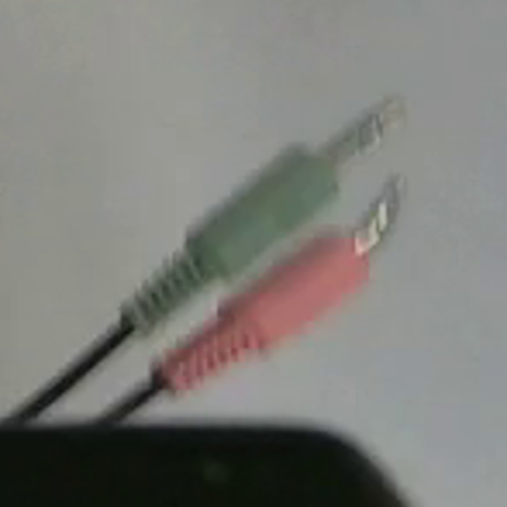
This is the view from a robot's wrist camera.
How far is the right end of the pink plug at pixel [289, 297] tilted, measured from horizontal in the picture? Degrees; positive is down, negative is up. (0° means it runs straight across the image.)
-37
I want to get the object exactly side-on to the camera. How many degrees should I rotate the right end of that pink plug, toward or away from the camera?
Turn it toward the camera by 29°
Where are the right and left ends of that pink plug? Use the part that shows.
[418, 201] and [166, 388]
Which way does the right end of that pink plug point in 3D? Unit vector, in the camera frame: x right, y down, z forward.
x=0.68, y=-0.55, z=0.48
